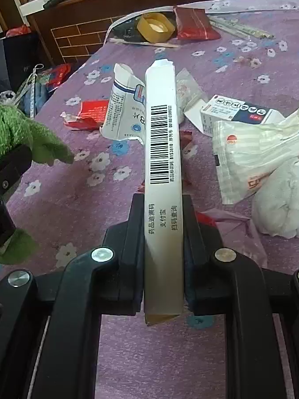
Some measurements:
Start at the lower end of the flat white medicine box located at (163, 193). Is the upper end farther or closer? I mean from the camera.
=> Farther.
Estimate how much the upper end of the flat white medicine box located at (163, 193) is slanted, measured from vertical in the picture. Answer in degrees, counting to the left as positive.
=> 1
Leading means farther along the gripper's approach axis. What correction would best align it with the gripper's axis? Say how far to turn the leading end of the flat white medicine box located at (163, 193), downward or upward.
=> Turn it downward by 41 degrees.
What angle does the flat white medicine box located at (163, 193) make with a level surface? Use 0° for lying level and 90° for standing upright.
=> 16 degrees.
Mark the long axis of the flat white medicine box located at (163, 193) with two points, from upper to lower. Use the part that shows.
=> (161, 59) and (165, 324)
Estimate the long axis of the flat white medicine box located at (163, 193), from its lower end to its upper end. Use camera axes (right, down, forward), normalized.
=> (0.01, -0.94, 0.33)
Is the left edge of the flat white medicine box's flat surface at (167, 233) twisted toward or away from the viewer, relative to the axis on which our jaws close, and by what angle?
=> Away from the viewer by 6 degrees.
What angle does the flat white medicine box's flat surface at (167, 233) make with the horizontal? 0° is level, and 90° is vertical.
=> 18 degrees.
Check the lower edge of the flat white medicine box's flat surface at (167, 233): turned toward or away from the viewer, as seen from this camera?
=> Toward the viewer.
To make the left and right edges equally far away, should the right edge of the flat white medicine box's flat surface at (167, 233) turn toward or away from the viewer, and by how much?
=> Turn it away from the viewer by 4 degrees.
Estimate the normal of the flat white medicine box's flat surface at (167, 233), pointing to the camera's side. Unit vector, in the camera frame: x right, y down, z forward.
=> (-0.13, -0.33, -0.94)
